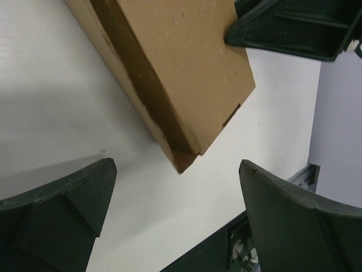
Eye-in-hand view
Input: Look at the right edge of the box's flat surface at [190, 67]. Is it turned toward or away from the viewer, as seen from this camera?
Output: away
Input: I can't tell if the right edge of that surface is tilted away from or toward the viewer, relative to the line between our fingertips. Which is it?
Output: away
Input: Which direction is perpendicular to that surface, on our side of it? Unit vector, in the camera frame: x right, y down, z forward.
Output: (0.69, 0.16, -0.71)
